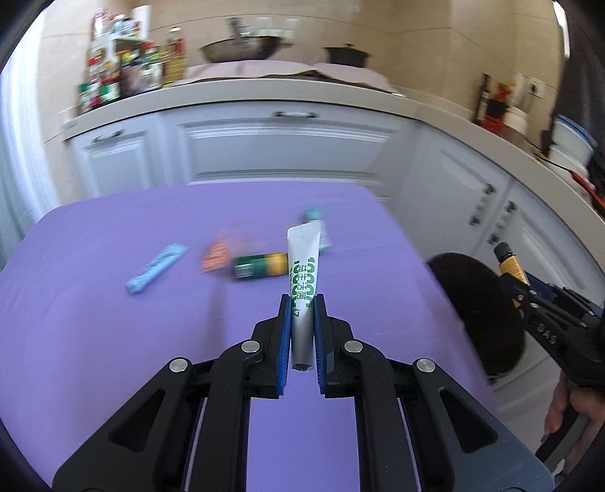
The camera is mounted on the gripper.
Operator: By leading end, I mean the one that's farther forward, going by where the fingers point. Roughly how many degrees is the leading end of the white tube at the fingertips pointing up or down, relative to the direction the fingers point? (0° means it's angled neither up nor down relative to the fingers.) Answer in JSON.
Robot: {"direction": "up", "degrees": 37}
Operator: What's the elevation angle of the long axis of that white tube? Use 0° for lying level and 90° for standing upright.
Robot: 11°.
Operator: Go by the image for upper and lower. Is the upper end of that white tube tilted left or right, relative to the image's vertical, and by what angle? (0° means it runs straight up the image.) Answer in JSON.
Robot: {"direction": "right", "degrees": 1}
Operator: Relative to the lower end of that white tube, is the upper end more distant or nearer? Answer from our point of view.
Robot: More distant.
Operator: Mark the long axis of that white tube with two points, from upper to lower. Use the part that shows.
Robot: (304, 221) and (302, 370)
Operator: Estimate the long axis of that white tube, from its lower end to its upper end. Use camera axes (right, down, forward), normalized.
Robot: [0.01, -0.79, 0.61]
